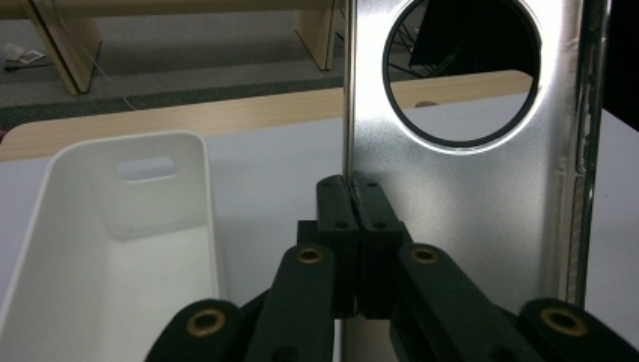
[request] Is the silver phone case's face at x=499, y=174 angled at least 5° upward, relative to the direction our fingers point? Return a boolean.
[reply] true
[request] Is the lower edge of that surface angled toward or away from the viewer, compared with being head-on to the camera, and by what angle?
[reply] away by 1°
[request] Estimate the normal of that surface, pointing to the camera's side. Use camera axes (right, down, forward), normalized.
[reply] (-0.05, 0.04, -1.00)
